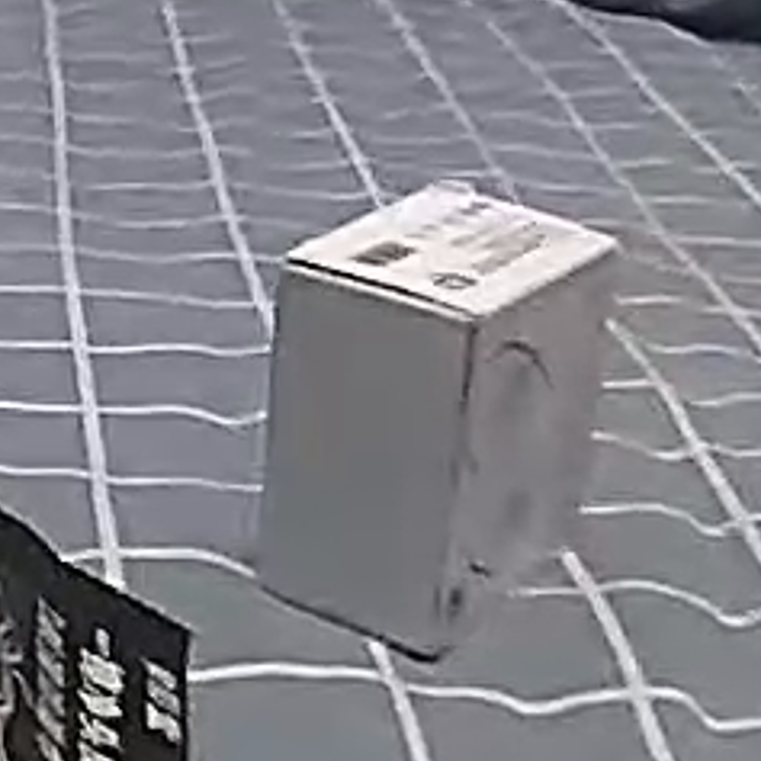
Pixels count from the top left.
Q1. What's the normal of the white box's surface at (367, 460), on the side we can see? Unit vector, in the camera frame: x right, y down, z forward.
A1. [-0.42, 0.28, -0.86]

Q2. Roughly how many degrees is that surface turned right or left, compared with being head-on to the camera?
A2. 26° left

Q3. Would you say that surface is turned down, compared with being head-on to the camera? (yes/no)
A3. yes

